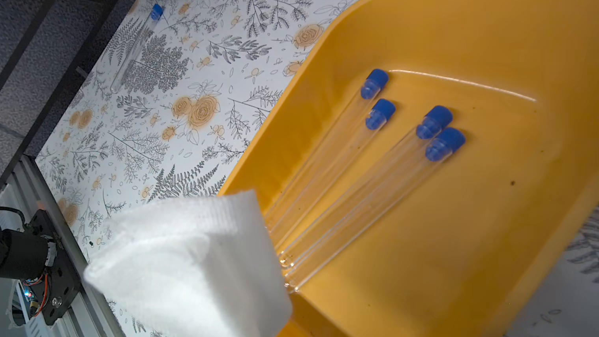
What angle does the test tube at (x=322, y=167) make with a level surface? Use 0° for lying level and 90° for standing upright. 1°
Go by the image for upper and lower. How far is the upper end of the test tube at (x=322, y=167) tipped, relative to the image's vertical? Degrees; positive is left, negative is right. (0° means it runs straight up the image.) -39
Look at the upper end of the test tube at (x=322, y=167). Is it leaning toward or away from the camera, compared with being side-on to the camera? Away
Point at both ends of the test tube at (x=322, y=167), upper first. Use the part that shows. (x=395, y=78) and (x=265, y=238)
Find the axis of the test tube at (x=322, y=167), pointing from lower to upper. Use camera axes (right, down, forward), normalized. [0.63, -0.76, 0.17]
